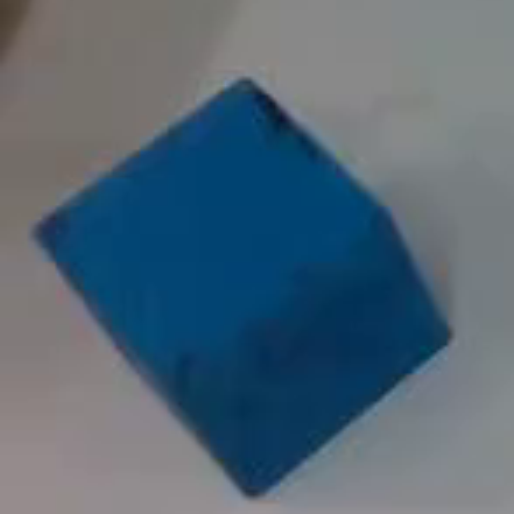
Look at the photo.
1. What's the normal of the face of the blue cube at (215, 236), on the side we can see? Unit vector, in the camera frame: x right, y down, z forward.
(-0.33, -0.53, -0.78)
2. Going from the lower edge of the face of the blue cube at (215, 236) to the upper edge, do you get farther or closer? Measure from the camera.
farther
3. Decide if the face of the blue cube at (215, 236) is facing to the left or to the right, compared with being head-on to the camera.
left
